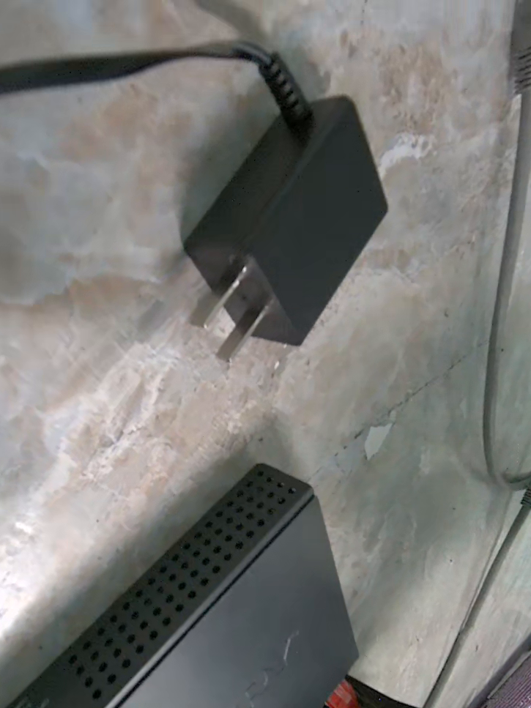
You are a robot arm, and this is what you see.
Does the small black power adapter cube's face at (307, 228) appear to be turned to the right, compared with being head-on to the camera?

Yes

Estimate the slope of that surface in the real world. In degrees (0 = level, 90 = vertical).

1°

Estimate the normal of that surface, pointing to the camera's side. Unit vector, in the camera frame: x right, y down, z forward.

[0.70, 0.16, -0.69]

